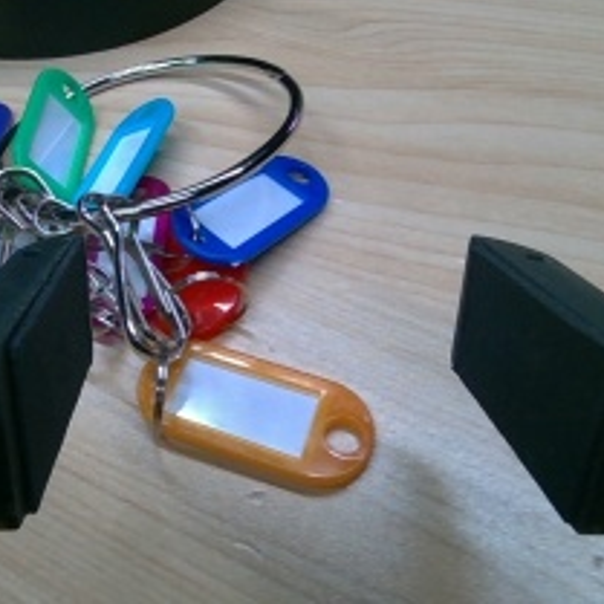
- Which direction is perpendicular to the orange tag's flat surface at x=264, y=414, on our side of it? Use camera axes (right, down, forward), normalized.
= (0.05, -0.55, -0.83)
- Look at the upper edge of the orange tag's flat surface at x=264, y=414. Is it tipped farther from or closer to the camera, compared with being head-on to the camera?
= farther from the camera
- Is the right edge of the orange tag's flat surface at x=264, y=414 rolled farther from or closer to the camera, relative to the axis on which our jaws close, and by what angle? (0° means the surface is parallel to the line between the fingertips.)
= 3 deg closer to the camera
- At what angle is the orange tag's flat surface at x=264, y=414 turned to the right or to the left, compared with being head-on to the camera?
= 0 deg
